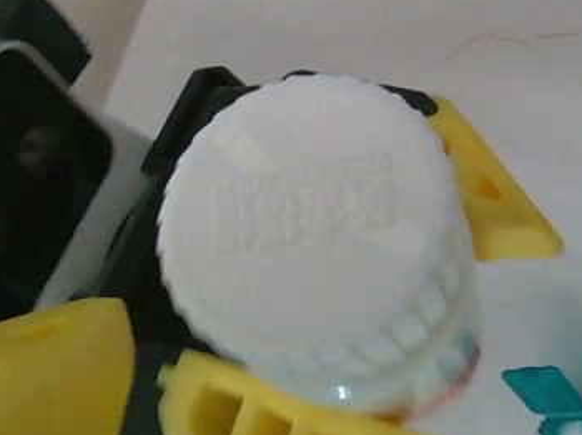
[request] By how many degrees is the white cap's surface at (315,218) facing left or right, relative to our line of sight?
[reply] 11 degrees left.
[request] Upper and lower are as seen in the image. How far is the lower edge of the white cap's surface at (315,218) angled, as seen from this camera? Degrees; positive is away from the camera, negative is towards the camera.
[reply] -18
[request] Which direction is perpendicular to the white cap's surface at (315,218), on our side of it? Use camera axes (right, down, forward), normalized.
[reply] x=-0.21, y=-0.30, z=-0.93
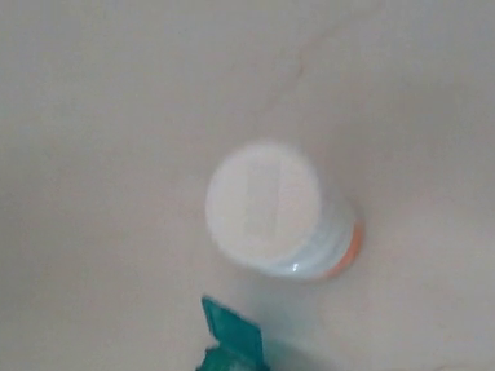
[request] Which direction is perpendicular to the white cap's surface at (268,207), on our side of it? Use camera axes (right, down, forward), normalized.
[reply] x=-0.38, y=-0.23, z=-0.89
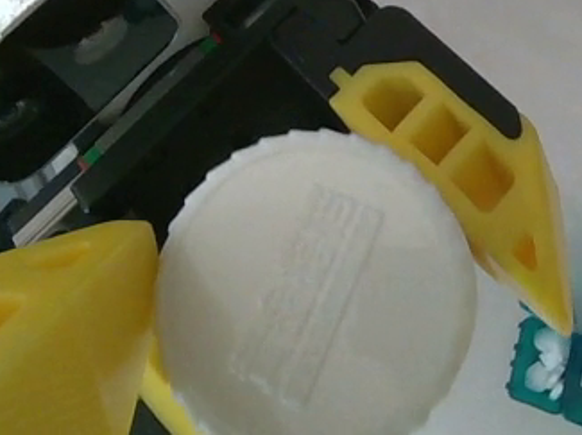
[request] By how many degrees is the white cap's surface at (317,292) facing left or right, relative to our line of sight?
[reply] 8 degrees left.
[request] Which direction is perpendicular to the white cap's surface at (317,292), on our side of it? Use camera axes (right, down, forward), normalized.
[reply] x=-0.18, y=-0.04, z=-0.98
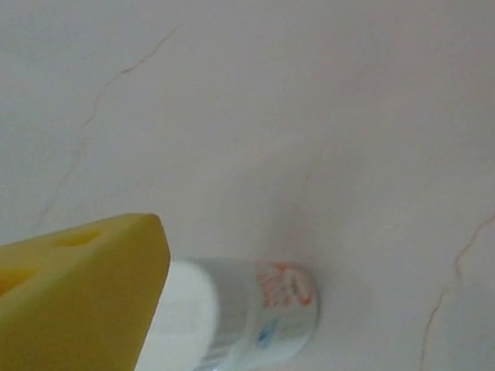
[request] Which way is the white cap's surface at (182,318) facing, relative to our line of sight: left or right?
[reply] Left.
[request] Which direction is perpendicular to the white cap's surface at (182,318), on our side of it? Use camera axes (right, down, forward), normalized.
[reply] x=-0.45, y=-0.15, z=-0.88
